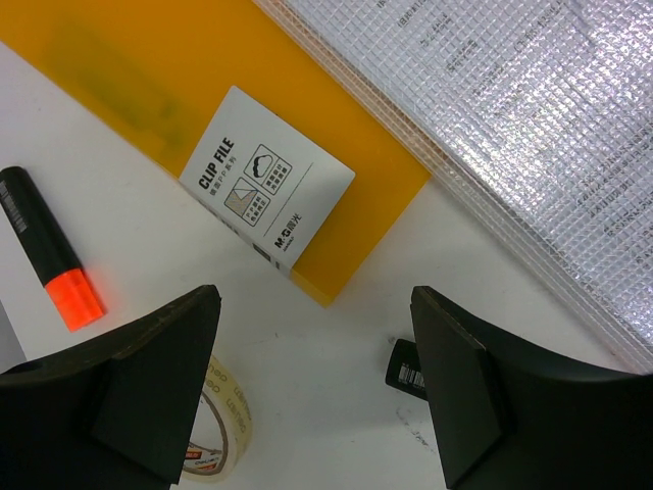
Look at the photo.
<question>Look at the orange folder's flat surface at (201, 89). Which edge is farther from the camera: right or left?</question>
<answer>the left edge</answer>
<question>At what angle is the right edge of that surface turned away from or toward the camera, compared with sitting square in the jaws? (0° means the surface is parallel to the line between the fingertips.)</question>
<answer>18° toward the camera</answer>
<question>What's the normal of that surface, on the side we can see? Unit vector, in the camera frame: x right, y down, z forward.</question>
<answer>(-0.32, 0.21, -0.92)</answer>
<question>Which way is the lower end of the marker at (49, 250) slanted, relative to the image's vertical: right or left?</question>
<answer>right</answer>
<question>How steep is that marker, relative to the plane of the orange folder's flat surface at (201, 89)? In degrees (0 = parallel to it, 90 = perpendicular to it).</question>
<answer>2°</answer>
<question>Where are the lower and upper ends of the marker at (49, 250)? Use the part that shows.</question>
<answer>(89, 324) and (4, 169)</answer>
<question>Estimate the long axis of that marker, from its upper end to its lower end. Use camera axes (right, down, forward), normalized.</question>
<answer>(0.48, 0.88, 0.00)</answer>
